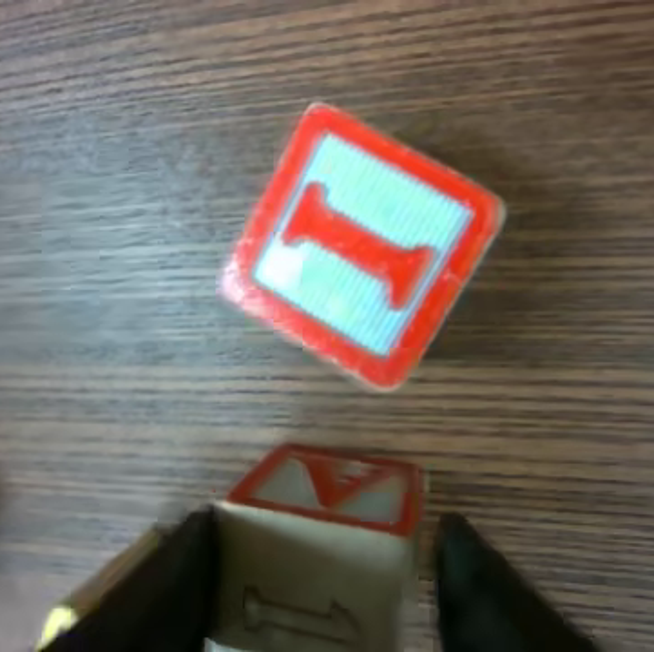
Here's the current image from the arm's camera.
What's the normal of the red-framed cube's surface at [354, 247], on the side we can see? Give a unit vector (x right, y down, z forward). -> x=-0.28, y=0.13, z=-0.95
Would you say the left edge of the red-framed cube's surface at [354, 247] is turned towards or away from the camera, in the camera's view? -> away from the camera
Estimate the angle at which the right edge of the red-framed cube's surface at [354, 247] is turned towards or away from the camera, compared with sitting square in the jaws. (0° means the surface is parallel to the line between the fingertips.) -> 16° towards the camera
